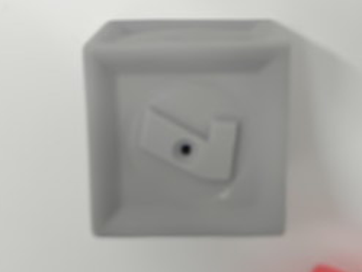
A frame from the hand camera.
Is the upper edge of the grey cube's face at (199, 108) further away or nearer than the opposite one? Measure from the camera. Nearer.
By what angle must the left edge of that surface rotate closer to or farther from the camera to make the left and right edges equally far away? Turn it 2 deg farther from the camera.
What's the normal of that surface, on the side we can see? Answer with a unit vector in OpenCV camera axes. (0.02, 0.25, -0.97)
